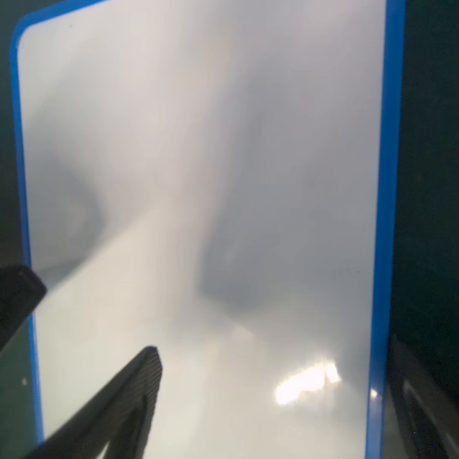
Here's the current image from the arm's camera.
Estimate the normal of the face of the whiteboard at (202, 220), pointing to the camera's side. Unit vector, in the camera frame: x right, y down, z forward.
x=-0.45, y=0.12, z=-0.88
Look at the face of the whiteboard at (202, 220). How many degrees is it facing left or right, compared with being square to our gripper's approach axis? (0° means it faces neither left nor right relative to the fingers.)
20 degrees left
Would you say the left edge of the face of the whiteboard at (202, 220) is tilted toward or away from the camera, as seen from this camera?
Away from the camera
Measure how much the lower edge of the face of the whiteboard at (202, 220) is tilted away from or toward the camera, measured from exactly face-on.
6 degrees away from the camera
